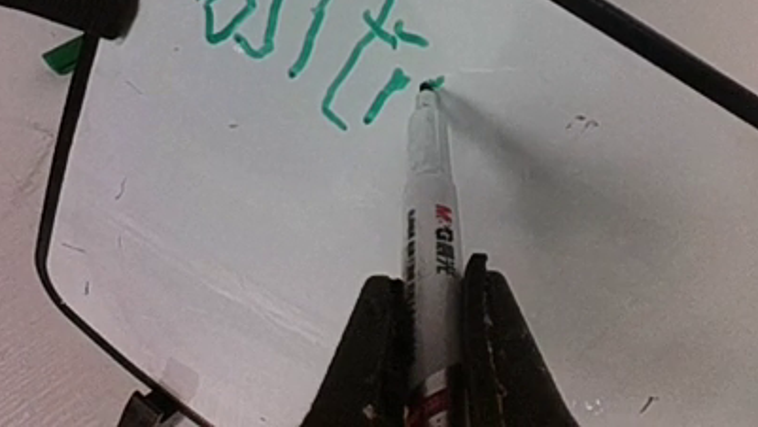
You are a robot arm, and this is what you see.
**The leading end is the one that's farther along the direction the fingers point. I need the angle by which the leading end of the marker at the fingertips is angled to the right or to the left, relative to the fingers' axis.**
Left by 1 deg.

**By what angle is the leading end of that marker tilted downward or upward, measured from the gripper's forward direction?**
Down by 9 deg.

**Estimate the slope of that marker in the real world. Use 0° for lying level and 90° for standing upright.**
29 deg.

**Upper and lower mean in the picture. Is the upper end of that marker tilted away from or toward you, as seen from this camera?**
Away.

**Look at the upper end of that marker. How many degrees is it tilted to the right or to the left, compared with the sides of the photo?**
Left by 2 deg.

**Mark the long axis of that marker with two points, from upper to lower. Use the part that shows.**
[428, 83] and [437, 426]

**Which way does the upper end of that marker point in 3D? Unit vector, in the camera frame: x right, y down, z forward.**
x=0.06, y=-0.62, z=0.78

